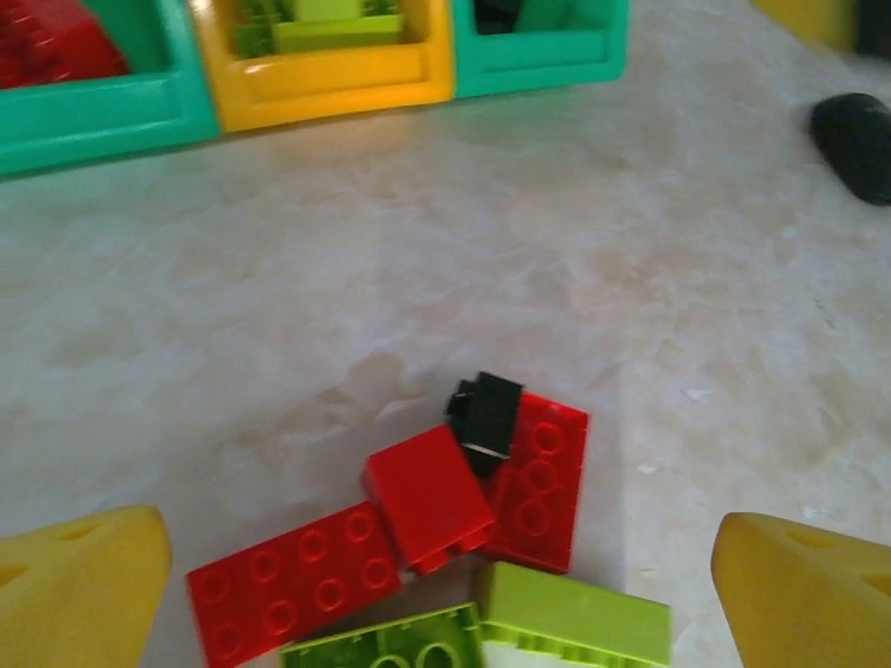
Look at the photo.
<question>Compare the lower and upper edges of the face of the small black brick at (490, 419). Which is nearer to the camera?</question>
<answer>The lower edge.</answer>
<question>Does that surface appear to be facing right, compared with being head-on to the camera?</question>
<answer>Yes.</answer>
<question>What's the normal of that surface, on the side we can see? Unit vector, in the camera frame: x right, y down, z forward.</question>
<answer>(0.22, -0.47, -0.86)</answer>
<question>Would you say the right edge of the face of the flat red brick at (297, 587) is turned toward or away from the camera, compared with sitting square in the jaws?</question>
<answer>Away from the camera.</answer>
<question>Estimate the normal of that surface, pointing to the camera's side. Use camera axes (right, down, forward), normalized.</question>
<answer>(0.21, -0.49, -0.85)</answer>
